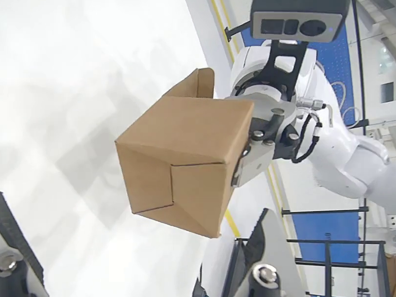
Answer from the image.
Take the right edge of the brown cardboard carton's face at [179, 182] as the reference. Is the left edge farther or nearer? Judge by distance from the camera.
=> Farther
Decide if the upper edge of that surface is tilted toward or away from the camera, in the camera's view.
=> Toward
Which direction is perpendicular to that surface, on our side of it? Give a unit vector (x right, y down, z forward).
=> [-0.31, 0.48, -0.82]
